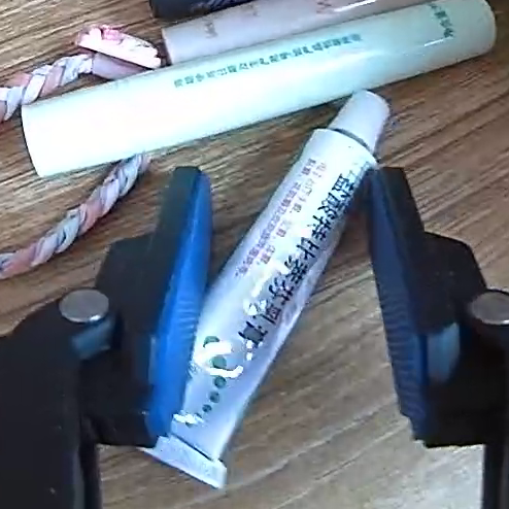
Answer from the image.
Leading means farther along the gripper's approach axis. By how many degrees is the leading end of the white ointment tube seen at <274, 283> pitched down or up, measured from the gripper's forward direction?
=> up by 38 deg
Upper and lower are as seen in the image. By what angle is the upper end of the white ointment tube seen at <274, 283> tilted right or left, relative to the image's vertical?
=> right by 26 deg
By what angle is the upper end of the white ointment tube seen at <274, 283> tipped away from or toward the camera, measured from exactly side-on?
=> away by 14 deg
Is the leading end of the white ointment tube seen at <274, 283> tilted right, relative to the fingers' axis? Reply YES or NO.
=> YES
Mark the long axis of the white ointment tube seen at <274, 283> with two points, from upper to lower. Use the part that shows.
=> <365, 89> and <176, 470>
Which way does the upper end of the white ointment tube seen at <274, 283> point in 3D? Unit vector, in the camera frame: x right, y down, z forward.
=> (0.44, -0.87, 0.24)
